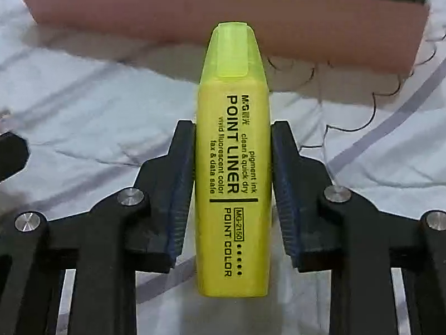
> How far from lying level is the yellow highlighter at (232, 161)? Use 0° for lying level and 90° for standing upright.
15 degrees
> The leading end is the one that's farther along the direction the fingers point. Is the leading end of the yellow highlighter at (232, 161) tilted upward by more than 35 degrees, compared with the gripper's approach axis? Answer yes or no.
Yes
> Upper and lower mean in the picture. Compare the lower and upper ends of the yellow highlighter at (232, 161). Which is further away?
Upper
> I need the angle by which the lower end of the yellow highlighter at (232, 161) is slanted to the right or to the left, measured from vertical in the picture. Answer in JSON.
{"direction": "left", "degrees": 1}
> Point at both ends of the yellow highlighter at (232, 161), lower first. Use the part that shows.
(229, 297) and (234, 22)
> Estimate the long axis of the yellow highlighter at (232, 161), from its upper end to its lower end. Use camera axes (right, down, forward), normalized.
[-0.03, 0.98, -0.18]
